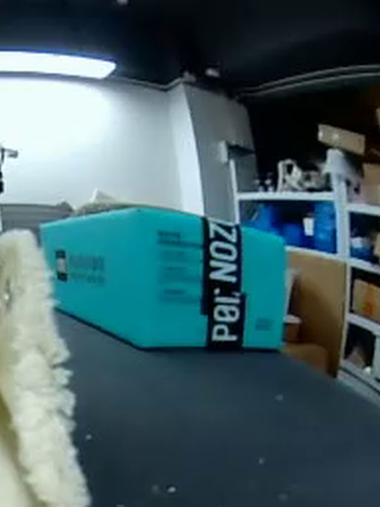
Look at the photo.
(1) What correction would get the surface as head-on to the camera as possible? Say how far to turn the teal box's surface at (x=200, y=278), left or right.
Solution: Turn it 37° left
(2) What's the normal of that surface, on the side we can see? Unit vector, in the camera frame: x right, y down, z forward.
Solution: x=0.58, y=0.03, z=-0.81
